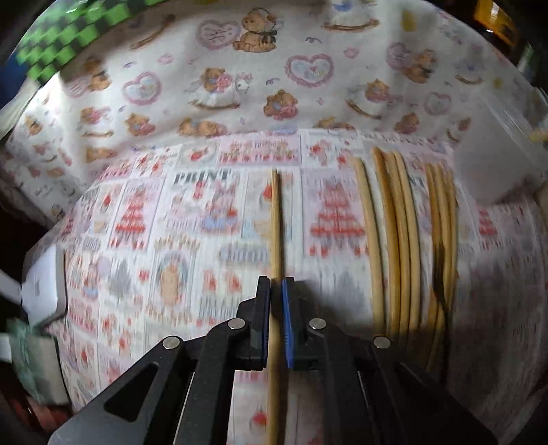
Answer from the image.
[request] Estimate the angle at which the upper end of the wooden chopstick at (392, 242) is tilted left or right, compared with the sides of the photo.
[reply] left by 5°
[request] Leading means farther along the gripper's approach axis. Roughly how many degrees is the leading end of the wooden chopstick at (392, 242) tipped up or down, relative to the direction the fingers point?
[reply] up by 54°
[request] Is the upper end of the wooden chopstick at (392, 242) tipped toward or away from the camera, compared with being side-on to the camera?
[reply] away
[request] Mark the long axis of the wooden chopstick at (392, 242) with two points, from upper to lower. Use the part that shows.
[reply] (375, 146) and (392, 339)
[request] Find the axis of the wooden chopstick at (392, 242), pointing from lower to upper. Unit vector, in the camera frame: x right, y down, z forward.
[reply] [0.09, -0.92, 0.38]
